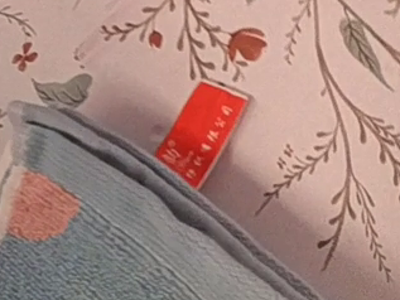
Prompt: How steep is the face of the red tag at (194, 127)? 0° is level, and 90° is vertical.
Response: 6 degrees

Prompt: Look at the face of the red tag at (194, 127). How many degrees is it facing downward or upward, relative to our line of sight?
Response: 25 degrees up

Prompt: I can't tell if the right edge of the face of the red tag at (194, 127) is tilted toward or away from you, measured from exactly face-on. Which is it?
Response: toward

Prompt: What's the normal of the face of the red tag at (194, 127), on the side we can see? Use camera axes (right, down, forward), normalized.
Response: (-0.27, -0.37, -0.89)

